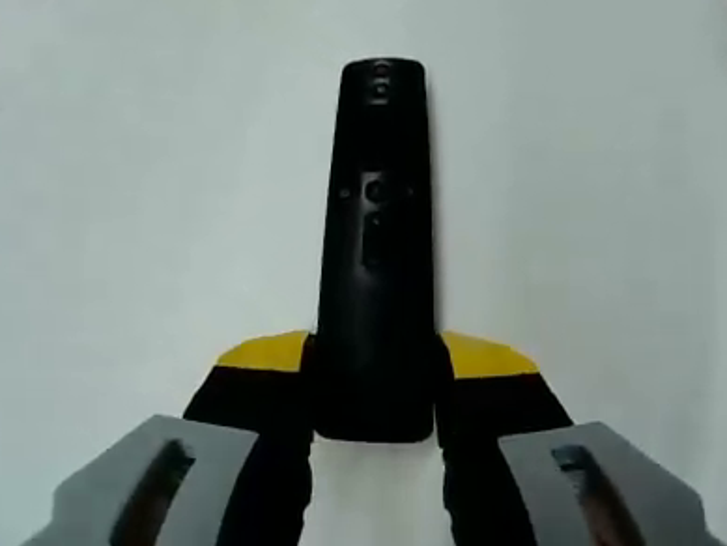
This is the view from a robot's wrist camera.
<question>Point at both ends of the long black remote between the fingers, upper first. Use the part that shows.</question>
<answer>x=379, y=58 and x=375, y=442</answer>
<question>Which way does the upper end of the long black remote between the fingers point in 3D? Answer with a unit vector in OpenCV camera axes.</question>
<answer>[0.02, -0.98, 0.21]</answer>
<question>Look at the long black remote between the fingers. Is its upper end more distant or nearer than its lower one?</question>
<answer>more distant</answer>
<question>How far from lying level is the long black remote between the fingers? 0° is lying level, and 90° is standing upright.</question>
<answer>2°</answer>
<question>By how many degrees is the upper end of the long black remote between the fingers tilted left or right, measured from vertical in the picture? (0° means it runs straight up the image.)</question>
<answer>right by 1°</answer>
